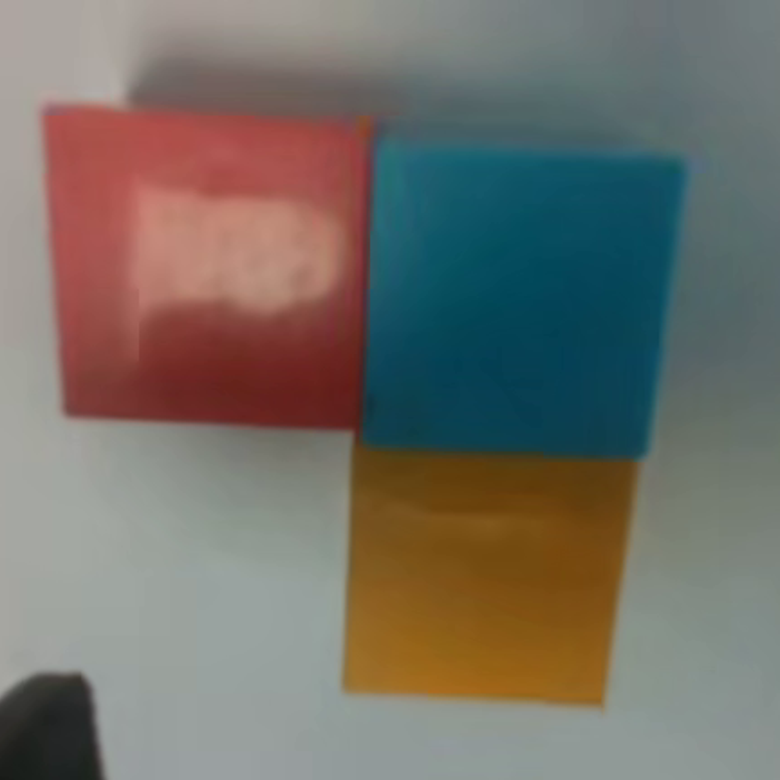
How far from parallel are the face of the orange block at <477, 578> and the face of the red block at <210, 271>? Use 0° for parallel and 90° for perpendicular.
2 degrees.
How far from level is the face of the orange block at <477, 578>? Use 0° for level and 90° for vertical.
0 degrees.
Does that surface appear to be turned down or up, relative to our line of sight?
Down.
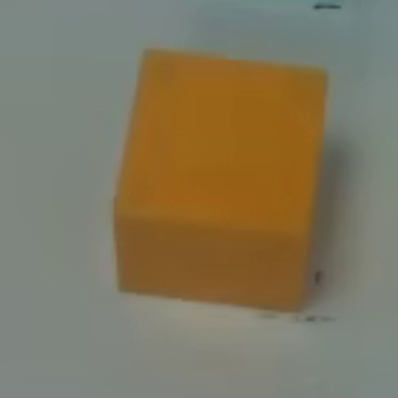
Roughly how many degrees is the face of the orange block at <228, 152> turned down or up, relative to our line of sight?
29 degrees up.
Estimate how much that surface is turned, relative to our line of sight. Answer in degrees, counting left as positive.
0
